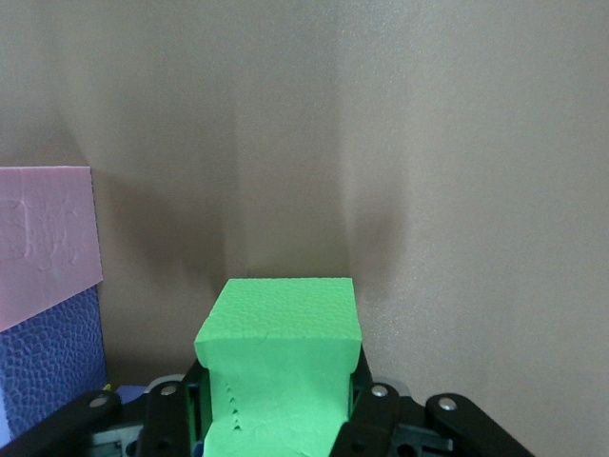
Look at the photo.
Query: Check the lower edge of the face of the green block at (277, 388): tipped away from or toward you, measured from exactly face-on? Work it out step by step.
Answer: Normal (right, down, forward): x=-0.07, y=0.18, z=-0.98
Result: Away.
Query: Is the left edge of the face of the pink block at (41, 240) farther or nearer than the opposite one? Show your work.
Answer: Normal (right, down, forward): x=1.00, y=0.00, z=-0.09
Result: Nearer.
